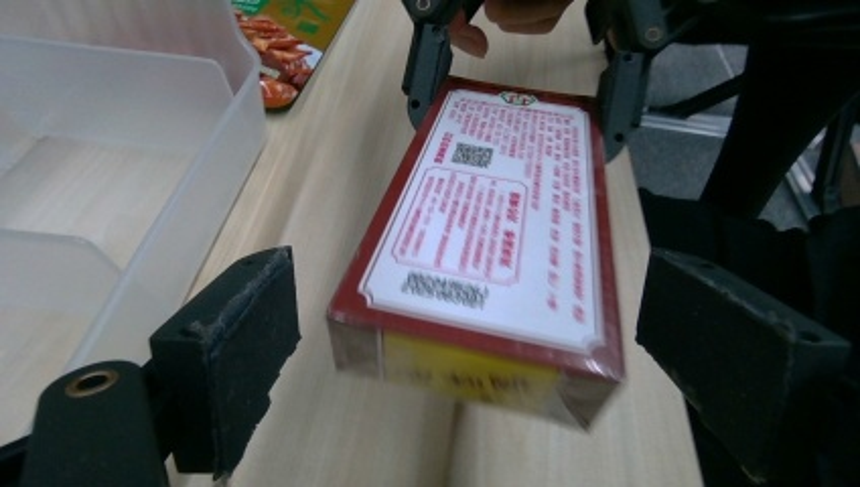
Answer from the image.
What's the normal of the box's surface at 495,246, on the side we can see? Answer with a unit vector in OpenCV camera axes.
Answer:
(0.04, -0.70, -0.71)
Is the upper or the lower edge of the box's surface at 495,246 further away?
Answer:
the upper edge
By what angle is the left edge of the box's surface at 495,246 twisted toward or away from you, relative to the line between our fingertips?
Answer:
toward me by 2 deg
